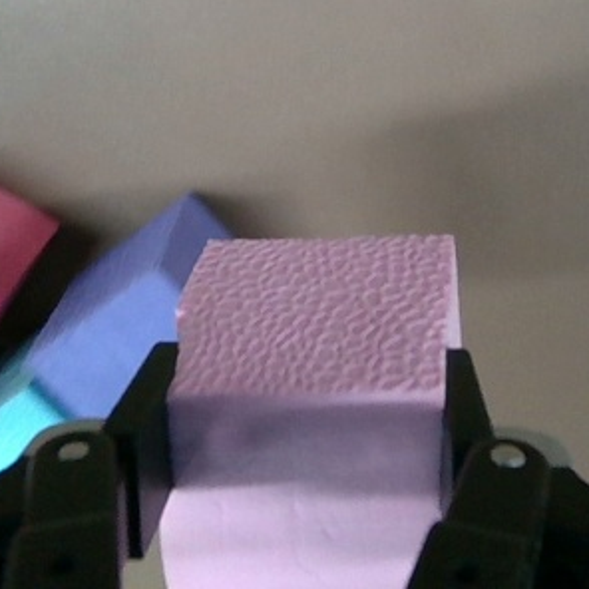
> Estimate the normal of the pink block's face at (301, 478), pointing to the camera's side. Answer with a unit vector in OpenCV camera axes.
(-0.12, 0.44, -0.89)
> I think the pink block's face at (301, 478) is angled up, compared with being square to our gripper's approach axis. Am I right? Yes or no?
no
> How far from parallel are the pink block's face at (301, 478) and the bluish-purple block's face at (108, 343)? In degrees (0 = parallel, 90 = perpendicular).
4 deg
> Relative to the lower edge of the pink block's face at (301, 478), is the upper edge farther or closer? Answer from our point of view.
closer
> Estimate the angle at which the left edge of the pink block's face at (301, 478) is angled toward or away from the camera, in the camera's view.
8 deg away
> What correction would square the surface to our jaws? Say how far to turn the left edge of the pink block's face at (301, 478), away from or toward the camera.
turn it 3 deg toward the camera
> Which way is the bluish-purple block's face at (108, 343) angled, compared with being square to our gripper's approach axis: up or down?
down
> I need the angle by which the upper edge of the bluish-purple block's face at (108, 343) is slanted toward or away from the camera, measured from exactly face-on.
32 deg toward
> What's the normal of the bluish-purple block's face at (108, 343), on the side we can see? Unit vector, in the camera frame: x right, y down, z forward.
(-0.05, 0.46, -0.88)
